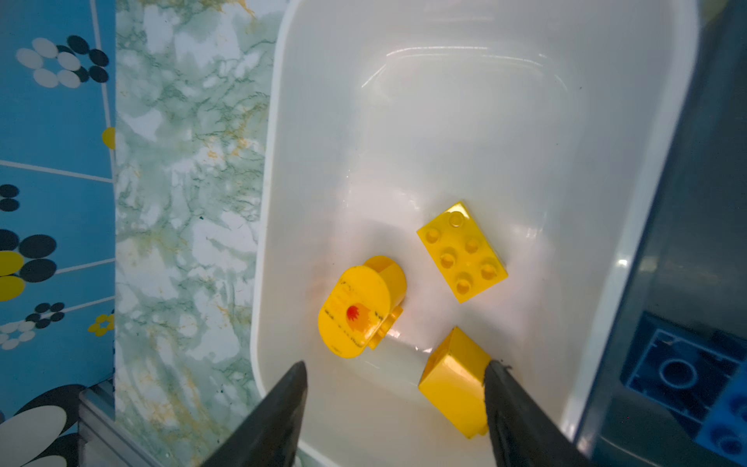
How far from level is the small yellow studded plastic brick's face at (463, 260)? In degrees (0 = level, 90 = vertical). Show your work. Normal (right, down, forward): (-0.43, 0.15, -0.89)
Up: (-0.43, 0.12, -0.90)
Result: 2°.
